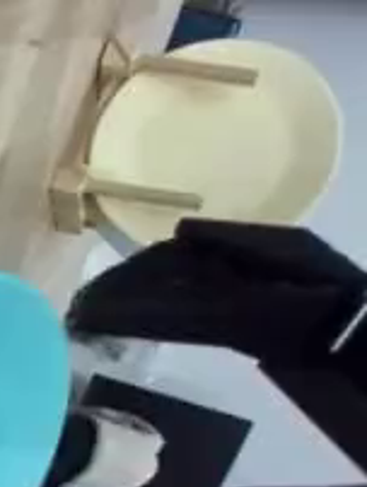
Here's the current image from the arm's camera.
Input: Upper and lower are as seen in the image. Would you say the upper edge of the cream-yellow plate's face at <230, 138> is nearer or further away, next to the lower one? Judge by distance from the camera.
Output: Further away
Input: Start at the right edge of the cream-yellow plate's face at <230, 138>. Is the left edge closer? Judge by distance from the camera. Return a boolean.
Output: True
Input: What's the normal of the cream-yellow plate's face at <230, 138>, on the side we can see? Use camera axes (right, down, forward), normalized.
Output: (0.22, -0.11, -0.97)
